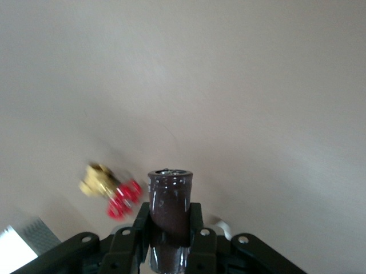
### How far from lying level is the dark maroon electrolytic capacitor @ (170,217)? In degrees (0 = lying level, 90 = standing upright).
6 degrees

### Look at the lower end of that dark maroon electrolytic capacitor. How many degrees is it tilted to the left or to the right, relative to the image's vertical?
to the right by 1 degree

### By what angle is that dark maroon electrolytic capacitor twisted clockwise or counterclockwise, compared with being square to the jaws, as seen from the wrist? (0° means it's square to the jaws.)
0 degrees

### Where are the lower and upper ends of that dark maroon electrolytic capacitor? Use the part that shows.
(170,273) and (169,169)

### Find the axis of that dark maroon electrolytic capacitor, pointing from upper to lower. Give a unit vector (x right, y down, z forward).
(0.01, 1.00, -0.02)

